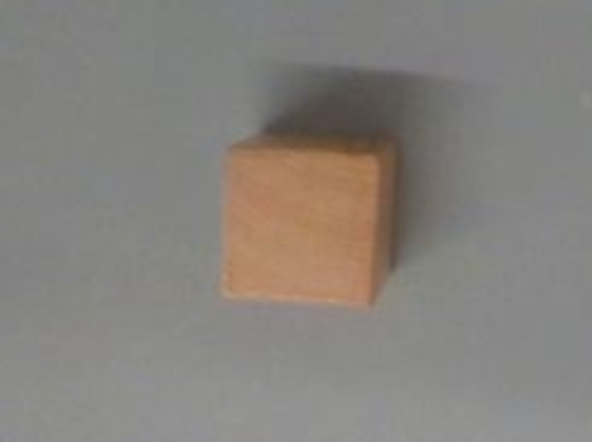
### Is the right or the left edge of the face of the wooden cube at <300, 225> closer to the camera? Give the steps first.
Normal (right, down, forward): [-0.19, 0.15, -0.97]
Result: Right.

